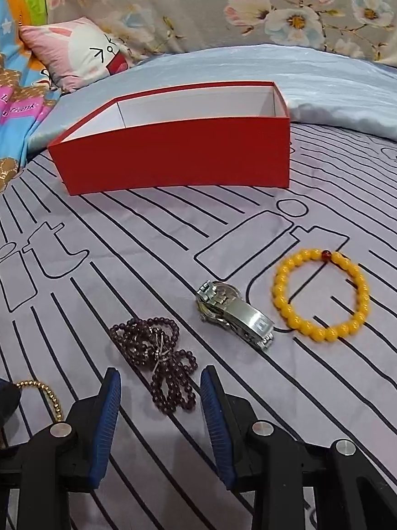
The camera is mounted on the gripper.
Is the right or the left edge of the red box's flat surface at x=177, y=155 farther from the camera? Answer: The left edge
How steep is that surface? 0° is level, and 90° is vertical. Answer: 89°
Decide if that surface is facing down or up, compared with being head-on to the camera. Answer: Down
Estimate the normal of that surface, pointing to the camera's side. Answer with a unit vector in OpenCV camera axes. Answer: [-0.18, 0.74, -0.64]
